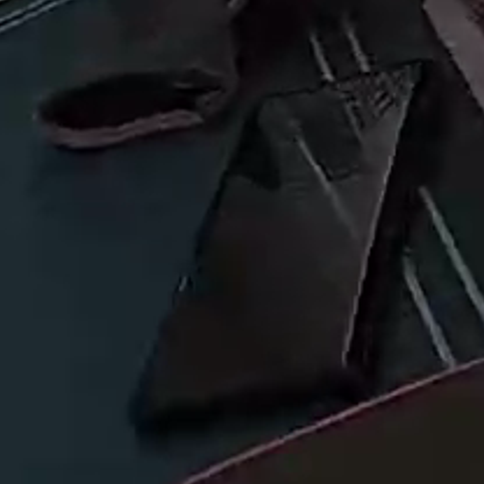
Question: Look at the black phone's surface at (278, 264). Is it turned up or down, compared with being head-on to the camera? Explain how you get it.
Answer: Normal (right, down, forward): [-0.42, -0.76, -0.49]
Result: up

